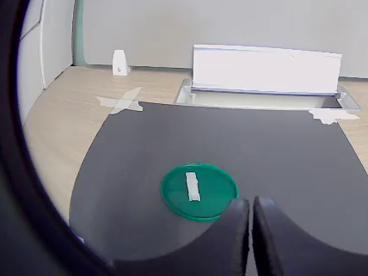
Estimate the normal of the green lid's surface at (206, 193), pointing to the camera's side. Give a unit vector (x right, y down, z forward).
[-0.06, -0.77, -0.63]
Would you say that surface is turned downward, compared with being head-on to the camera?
No
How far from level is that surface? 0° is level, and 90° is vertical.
1 degree
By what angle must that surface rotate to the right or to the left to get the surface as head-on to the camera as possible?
Turn it right by 2 degrees
